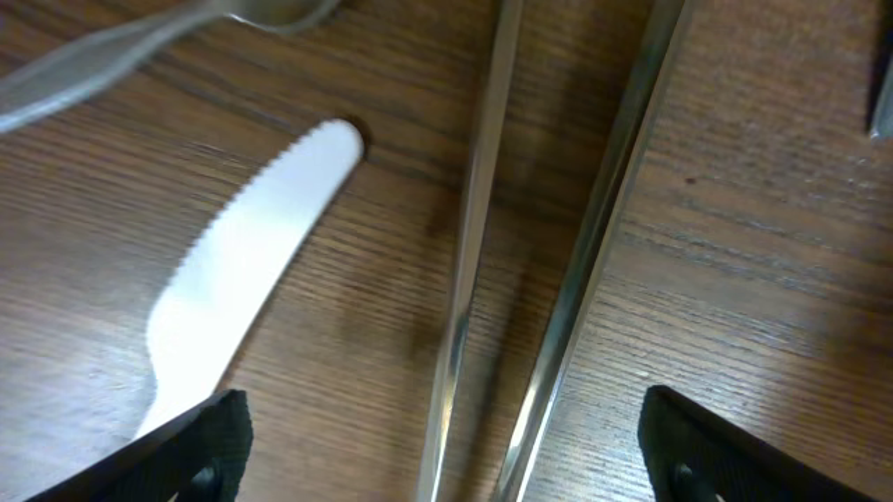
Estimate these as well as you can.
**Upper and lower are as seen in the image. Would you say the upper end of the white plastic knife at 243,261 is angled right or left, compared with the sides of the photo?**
Right

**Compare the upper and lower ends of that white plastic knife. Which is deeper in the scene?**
Lower

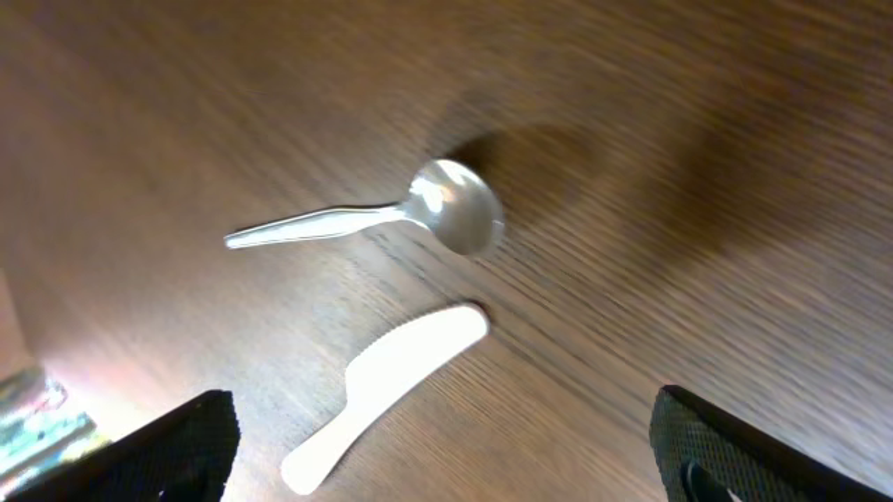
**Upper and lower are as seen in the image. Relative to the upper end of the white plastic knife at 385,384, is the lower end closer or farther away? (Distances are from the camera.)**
Farther away

